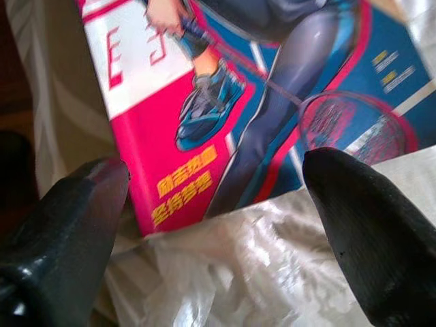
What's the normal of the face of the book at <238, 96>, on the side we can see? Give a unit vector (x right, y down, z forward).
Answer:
x=-0.01, y=-0.11, z=-0.99
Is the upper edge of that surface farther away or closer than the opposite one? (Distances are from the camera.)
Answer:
farther away
